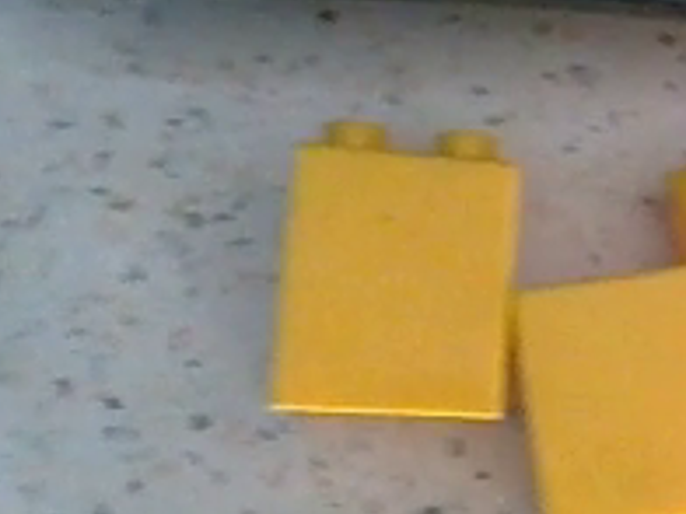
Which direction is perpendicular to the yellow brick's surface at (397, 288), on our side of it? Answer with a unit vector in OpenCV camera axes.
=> (-0.08, -0.14, -0.99)
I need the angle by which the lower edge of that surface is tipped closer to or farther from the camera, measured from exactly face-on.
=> 7° closer to the camera
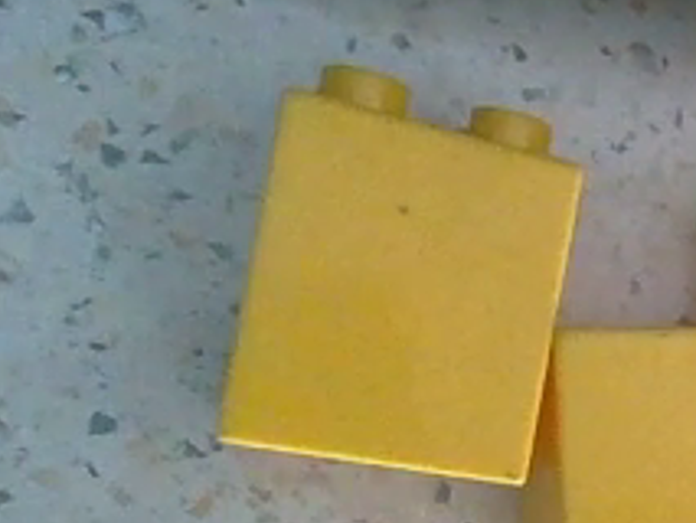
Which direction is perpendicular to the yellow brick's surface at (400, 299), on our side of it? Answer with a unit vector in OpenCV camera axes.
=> (0.02, -0.08, -1.00)
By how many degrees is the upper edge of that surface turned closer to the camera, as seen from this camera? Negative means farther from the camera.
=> -3
